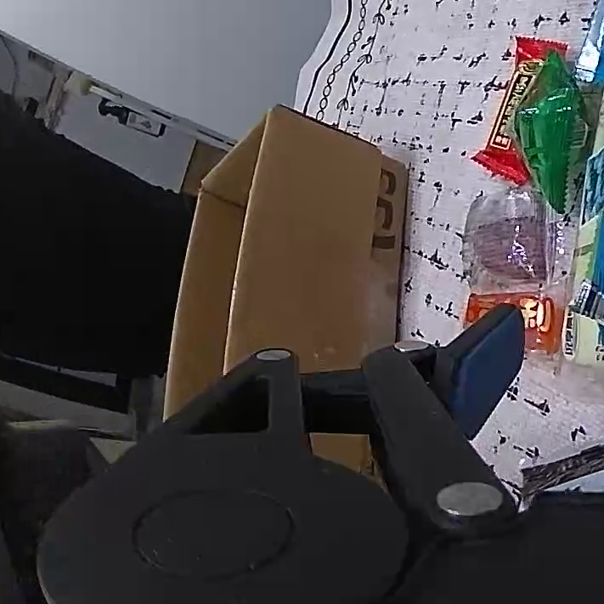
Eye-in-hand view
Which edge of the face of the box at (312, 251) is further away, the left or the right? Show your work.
Normal (right, down, forward): [0.36, -0.19, -0.91]
Result: The right edge.
